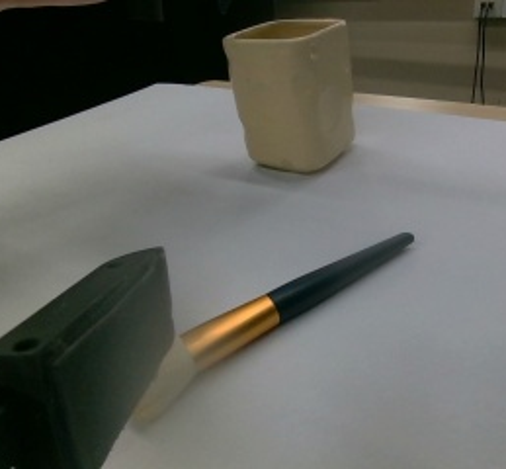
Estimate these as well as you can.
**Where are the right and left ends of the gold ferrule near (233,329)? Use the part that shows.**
(275,307) and (190,353)

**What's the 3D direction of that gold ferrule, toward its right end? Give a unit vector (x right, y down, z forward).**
x=0.88, y=-0.41, z=0.26

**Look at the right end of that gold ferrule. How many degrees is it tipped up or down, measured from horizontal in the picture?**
Up by 29°

